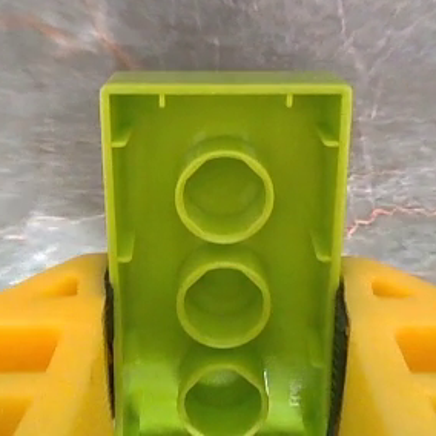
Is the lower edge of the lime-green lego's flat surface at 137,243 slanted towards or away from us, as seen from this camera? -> Away from us
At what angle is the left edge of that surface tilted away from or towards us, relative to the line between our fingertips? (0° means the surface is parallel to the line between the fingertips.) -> Towards us by 1 deg
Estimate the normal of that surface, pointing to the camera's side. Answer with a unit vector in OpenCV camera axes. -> [0.00, 0.35, -0.94]
